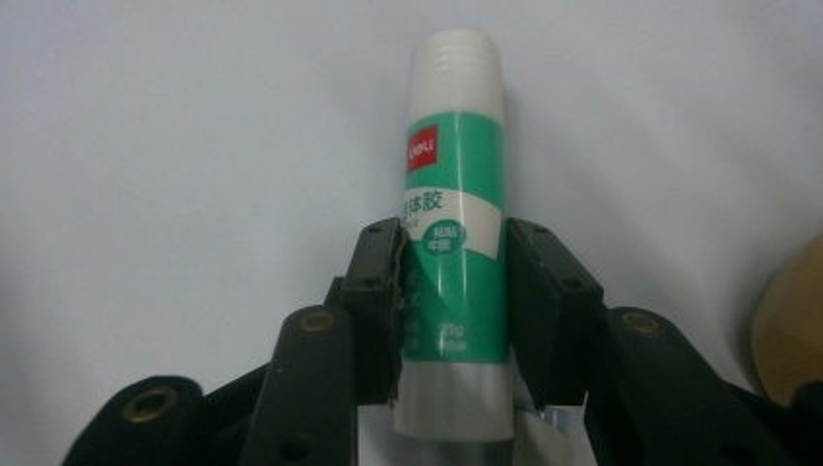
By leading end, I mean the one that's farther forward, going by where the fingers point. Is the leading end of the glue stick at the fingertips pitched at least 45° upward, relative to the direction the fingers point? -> yes
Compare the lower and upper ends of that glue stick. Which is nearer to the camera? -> the lower end
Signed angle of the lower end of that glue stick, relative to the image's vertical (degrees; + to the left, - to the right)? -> -1
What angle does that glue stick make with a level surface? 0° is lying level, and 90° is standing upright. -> 4°
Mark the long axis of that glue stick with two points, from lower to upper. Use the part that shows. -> column 457, row 440 and column 451, row 30
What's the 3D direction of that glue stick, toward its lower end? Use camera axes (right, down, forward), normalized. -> x=-0.01, y=0.97, z=-0.25
